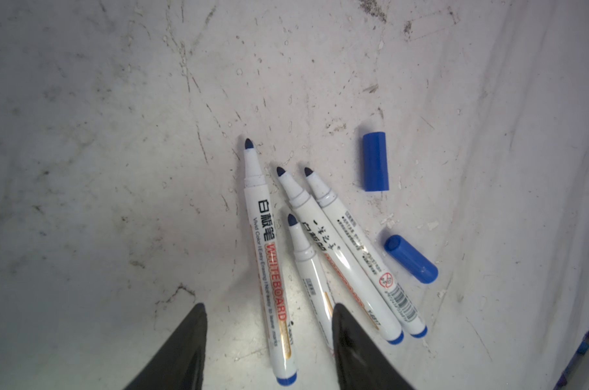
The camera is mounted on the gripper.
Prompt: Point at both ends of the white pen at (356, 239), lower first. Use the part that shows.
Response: (423, 336) and (305, 167)

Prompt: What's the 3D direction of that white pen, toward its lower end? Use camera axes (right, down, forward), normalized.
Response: (0.60, 0.78, 0.18)

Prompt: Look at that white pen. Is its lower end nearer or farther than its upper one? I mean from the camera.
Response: Farther

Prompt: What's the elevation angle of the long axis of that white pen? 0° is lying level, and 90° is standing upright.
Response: 2°

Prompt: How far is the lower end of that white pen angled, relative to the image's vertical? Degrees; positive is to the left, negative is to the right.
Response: -35

